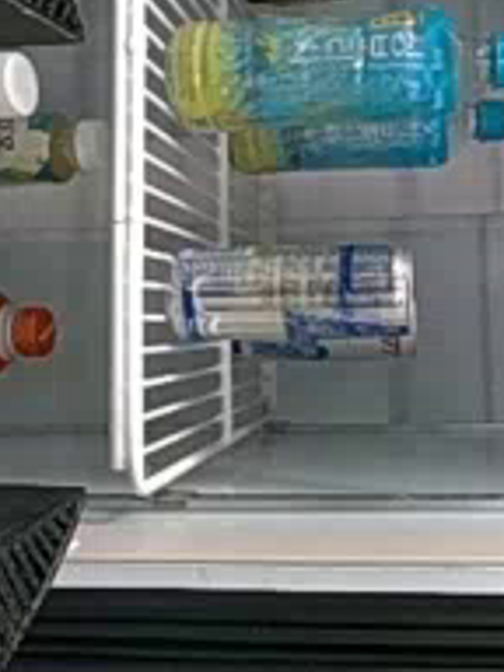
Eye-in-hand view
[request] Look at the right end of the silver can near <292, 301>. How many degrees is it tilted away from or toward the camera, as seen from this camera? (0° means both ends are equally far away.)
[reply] toward by 7 deg
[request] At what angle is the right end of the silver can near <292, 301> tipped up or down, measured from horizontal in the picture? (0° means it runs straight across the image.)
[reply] down by 2 deg
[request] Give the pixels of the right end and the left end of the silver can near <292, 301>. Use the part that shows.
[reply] <415, 305> and <165, 296>
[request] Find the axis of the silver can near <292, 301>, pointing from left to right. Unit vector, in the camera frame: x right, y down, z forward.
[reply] (0.98, 0.05, -0.17)
